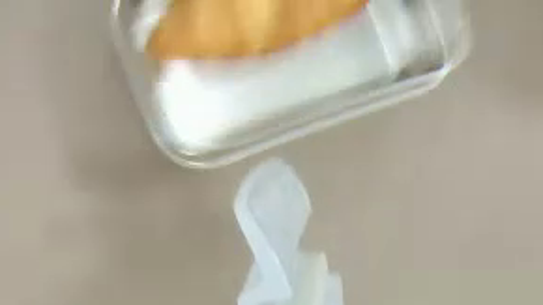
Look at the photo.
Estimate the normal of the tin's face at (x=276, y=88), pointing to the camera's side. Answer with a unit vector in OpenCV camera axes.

(0.16, -0.06, -0.99)

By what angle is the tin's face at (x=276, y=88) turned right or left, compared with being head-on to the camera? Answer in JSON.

{"direction": "right", "degrees": 9}

